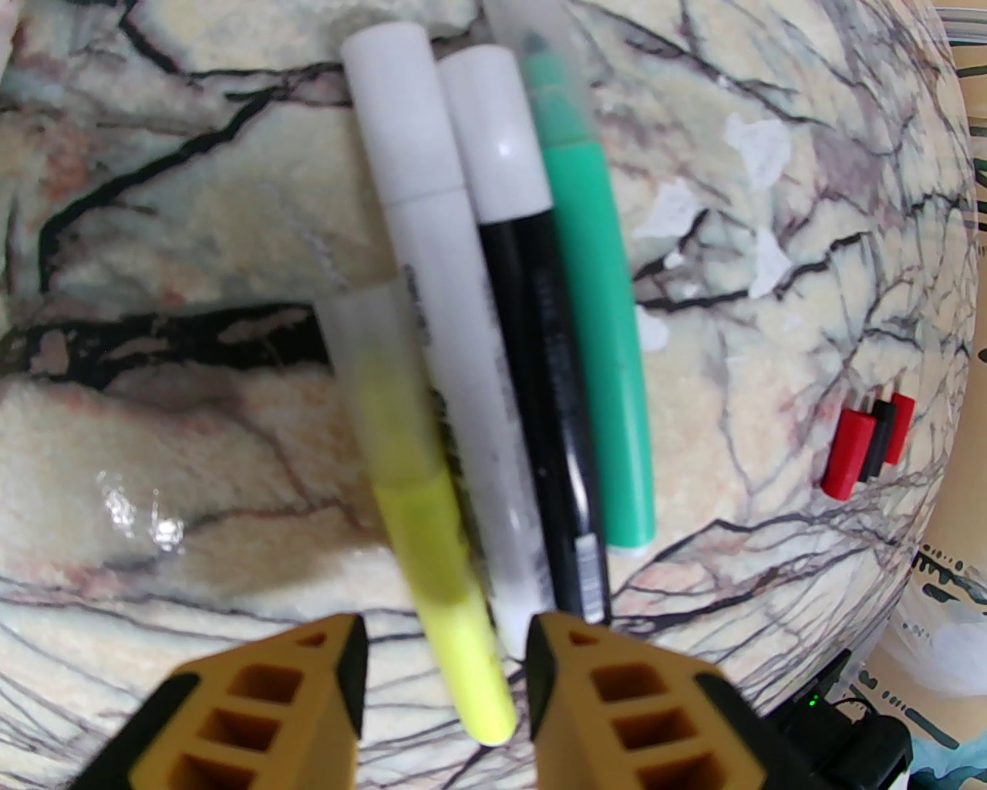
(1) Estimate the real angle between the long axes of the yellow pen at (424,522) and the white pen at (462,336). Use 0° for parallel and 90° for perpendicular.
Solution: 2°
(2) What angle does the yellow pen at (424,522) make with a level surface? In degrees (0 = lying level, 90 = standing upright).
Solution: 2°
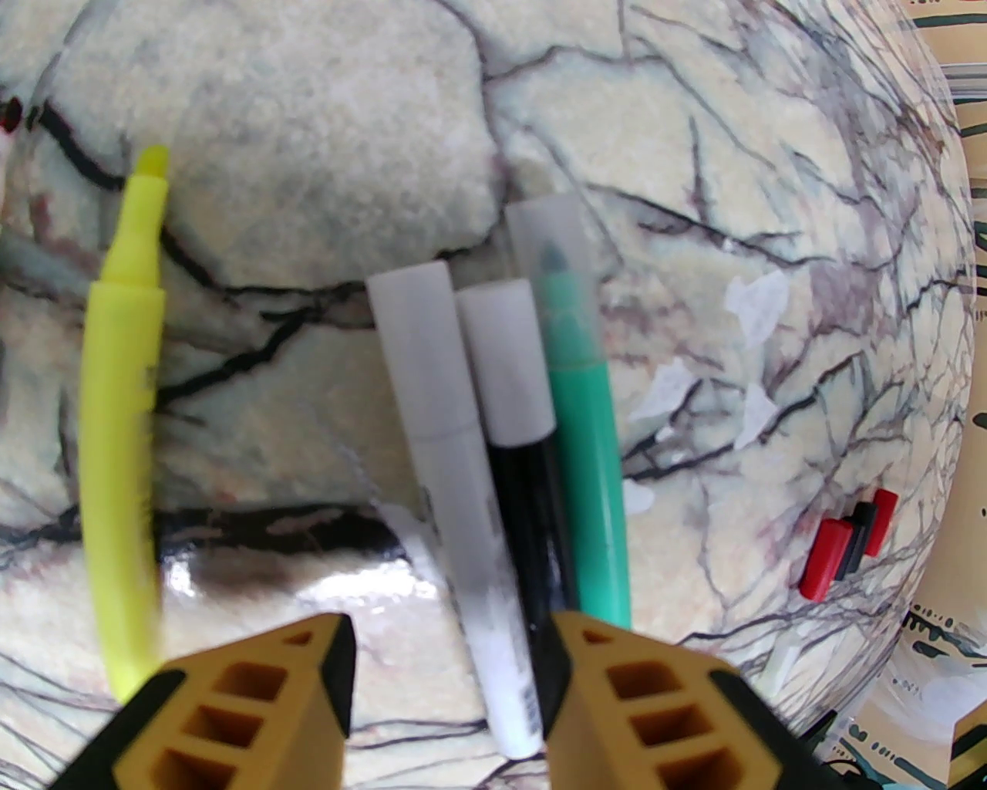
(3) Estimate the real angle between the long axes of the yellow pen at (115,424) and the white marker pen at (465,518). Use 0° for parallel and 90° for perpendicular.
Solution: 24°
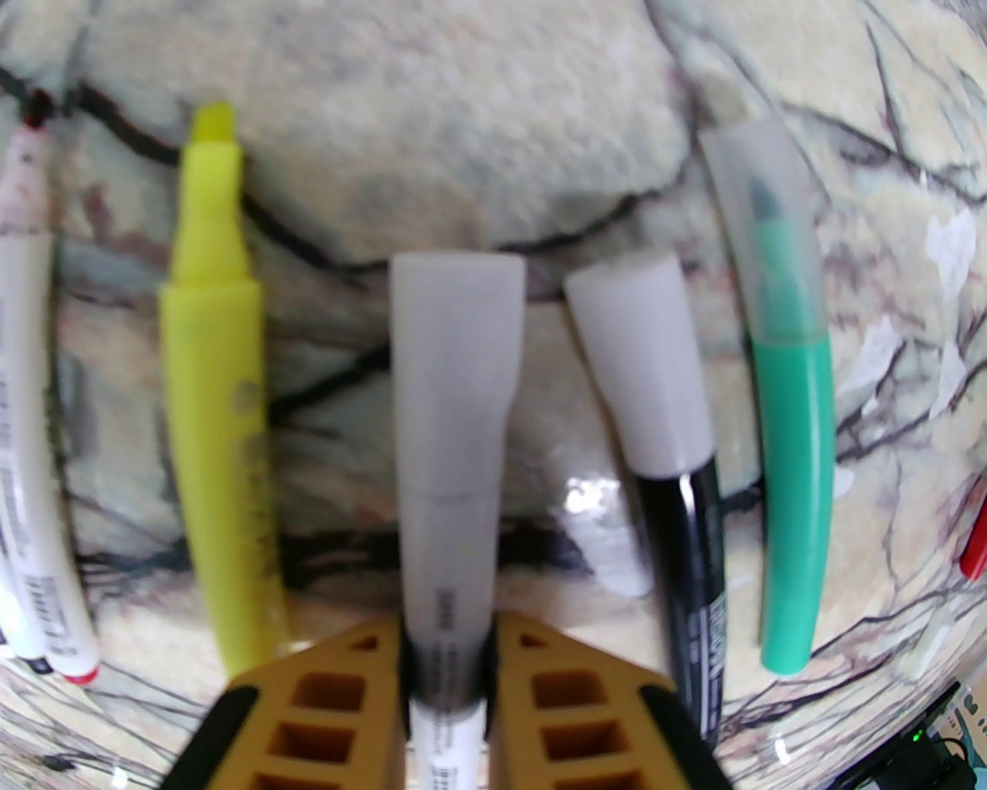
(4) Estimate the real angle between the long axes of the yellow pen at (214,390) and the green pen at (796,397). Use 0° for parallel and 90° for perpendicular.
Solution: 22°
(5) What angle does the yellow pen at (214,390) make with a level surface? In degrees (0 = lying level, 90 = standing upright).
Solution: 2°
